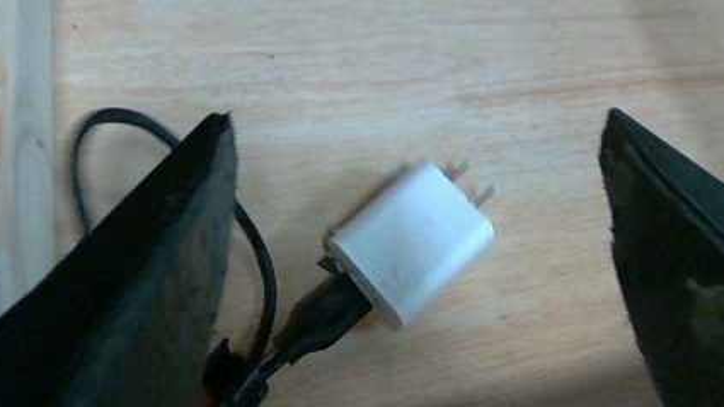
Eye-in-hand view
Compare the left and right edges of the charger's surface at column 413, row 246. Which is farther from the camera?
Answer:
right
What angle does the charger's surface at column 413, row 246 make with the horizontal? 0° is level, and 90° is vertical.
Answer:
5 degrees
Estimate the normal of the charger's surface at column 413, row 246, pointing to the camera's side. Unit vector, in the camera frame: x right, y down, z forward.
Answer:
[0.22, -0.35, -0.91]
